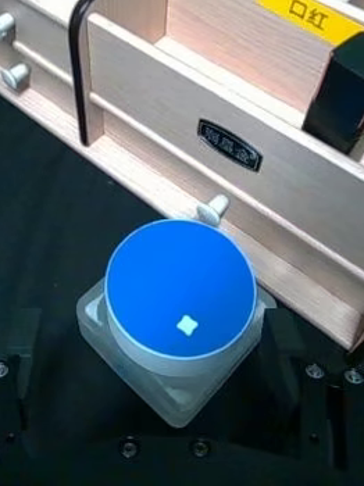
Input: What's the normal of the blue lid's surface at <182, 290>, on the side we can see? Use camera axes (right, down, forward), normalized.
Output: (0.06, -0.51, -0.86)
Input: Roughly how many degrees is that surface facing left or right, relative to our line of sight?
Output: 4° right.
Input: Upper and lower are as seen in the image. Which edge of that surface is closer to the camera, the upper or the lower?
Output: The lower edge.
